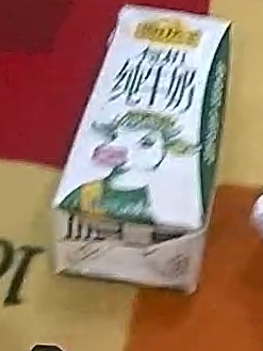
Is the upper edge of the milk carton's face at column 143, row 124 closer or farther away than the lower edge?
Farther away
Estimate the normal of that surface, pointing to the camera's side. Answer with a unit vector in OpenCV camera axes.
[0.04, -0.69, -0.72]
